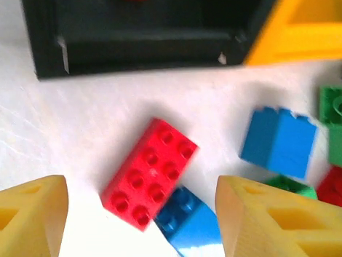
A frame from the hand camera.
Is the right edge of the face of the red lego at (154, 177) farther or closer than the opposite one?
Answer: farther
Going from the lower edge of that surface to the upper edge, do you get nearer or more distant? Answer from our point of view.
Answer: nearer
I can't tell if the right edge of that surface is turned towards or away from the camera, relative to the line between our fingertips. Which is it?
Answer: away
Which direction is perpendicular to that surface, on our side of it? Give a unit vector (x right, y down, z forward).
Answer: [0.33, 0.12, -0.94]
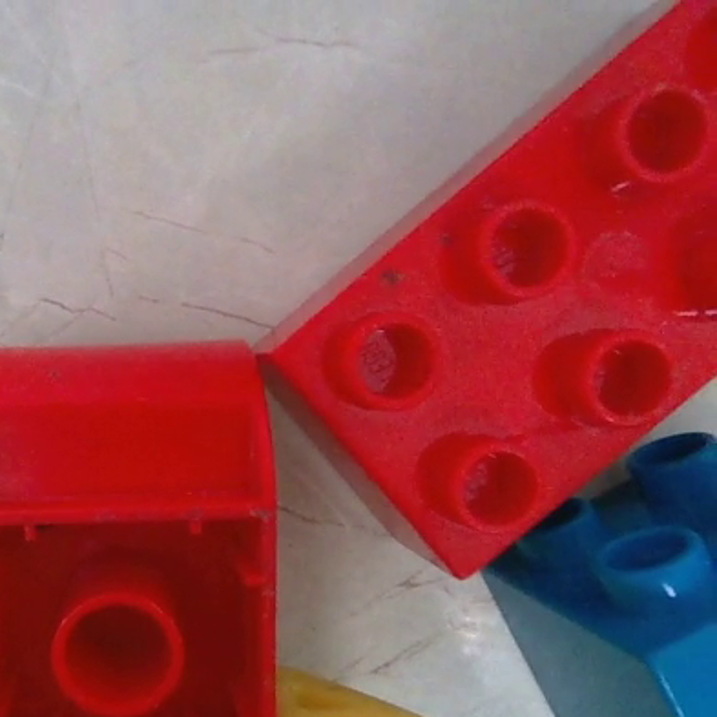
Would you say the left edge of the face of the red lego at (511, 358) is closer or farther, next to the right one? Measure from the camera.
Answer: closer
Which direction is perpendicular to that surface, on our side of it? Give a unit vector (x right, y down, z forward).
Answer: [0.26, -0.03, -0.96]
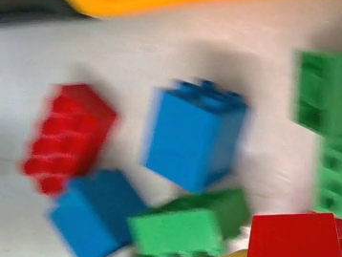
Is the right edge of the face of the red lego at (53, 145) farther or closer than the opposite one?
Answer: closer
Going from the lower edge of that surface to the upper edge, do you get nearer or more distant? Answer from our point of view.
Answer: nearer
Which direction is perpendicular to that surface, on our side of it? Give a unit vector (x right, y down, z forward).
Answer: [-0.62, 0.17, -0.76]
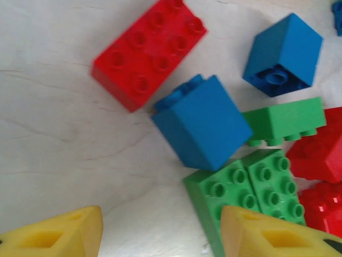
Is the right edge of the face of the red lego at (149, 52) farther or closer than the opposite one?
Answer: farther
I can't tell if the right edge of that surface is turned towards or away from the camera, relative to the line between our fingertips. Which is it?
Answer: away
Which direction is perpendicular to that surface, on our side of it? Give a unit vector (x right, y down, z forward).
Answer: [0.41, -0.09, -0.91]
